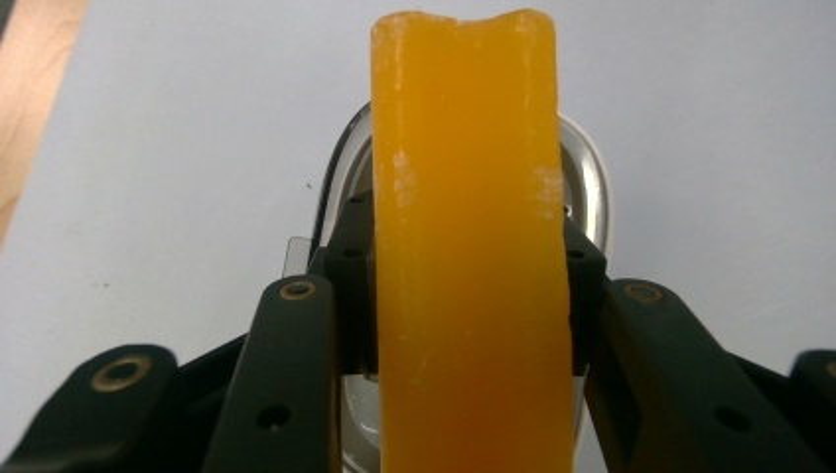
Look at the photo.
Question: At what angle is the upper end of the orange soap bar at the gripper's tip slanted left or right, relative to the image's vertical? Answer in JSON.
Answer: {"direction": "left", "degrees": 2}

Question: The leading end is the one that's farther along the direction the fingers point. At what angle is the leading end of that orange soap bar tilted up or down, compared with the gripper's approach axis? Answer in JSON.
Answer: {"direction": "up", "degrees": 68}

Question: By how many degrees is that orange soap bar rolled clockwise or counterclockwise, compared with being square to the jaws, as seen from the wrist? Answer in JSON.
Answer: {"direction": "counterclockwise", "degrees": 1}

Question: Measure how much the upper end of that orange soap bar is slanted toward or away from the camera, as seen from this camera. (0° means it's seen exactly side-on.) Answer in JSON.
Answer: {"direction": "away", "degrees": 5}

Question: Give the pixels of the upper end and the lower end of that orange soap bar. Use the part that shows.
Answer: [460, 6] and [474, 472]

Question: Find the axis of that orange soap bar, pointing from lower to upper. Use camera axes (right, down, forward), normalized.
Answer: [-0.02, -1.00, 0.08]

